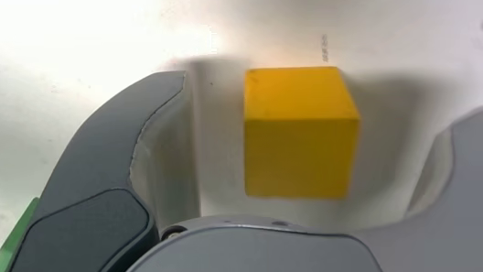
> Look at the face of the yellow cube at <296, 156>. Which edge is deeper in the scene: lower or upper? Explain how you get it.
Normal (right, down, forward): [-0.02, 0.53, -0.85]
Result: The lower edge
